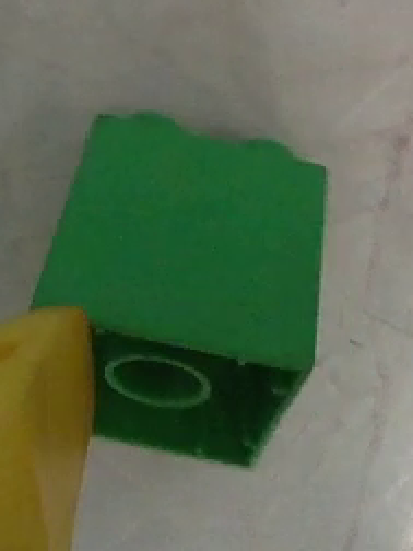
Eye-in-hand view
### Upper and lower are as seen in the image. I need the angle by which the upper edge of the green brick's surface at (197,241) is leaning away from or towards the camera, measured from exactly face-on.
away from the camera by 33 deg

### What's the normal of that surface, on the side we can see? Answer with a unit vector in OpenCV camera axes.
[0.13, -0.50, -0.85]

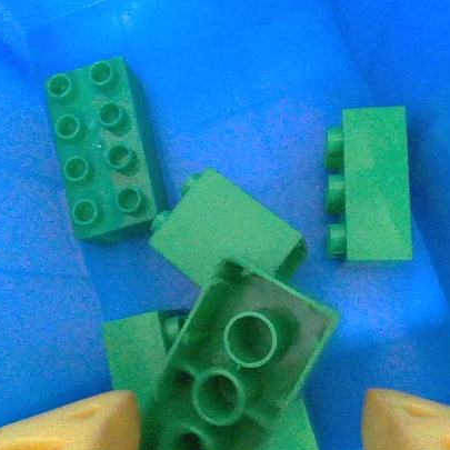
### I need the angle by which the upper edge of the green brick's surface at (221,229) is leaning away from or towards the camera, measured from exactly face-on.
away from the camera by 10 deg

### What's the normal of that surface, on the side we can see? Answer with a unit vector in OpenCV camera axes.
[-0.20, -0.18, -0.96]

